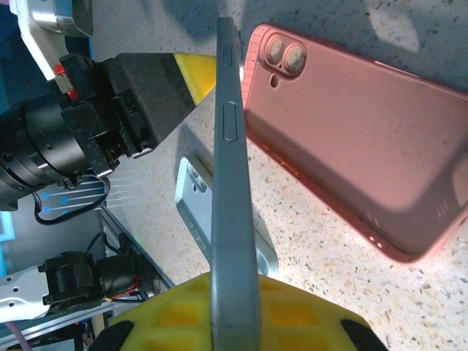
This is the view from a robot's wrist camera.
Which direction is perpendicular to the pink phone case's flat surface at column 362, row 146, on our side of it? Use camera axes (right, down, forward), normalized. x=-0.81, y=0.11, z=-0.57
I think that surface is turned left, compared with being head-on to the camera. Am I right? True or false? true
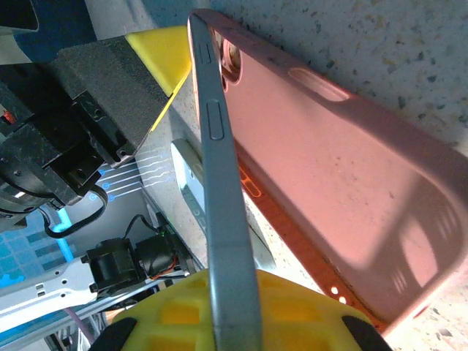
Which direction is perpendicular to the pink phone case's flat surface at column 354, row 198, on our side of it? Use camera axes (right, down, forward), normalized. x=-0.86, y=0.35, z=-0.38
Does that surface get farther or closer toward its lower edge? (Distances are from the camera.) farther
